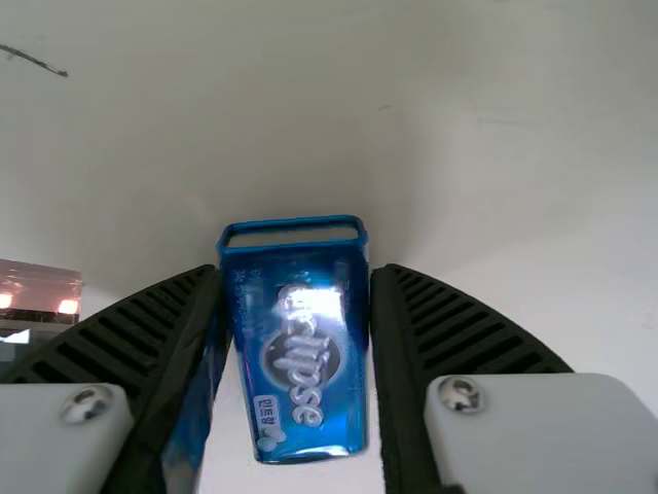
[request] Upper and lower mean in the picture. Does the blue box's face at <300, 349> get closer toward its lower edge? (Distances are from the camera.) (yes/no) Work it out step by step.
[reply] Normal (right, down, forward): x=0.03, y=0.29, z=-0.96
Result: no
